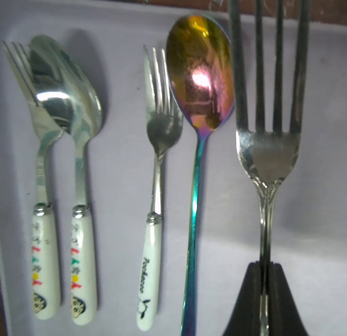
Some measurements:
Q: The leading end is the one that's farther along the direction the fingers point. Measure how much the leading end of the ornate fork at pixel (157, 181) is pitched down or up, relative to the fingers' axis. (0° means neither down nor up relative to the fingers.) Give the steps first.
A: Ends: upper (165, 50); lower (148, 329)
Axis, lower to upper (right, down, forward): [0.06, -0.98, -0.17]
Fingers: [0.40, -0.46, 0.80]
Result: 70 degrees up.
